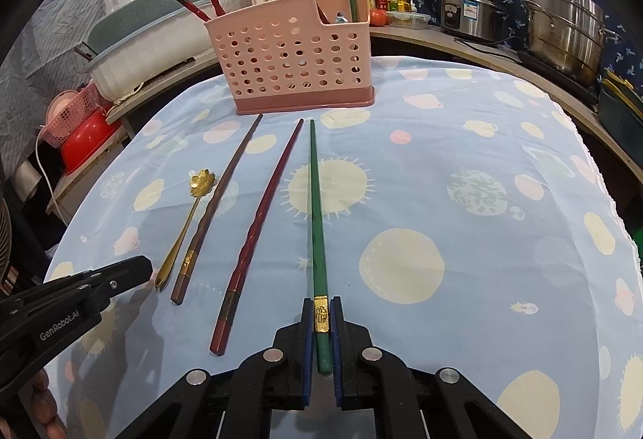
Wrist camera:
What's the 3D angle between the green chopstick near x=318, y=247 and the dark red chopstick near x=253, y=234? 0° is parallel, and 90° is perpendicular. 13°
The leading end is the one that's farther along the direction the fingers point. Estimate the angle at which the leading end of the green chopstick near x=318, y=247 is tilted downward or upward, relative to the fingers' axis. 37° up
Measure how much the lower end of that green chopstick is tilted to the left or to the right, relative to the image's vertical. 3° right
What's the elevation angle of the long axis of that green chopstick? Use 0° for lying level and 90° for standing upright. 4°
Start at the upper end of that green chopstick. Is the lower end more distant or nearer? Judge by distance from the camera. nearer
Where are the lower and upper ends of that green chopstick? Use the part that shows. x=324, y=375 and x=312, y=119
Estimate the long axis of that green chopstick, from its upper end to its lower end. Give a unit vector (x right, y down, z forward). x=0.05, y=0.72, z=-0.69
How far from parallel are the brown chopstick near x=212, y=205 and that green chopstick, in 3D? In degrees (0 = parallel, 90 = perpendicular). 9°
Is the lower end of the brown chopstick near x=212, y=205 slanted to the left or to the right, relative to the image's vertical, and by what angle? 24° left
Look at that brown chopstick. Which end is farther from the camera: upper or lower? upper
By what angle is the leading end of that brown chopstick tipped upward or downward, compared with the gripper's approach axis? 42° up
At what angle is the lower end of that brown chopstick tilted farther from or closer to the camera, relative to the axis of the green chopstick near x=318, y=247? 8° farther
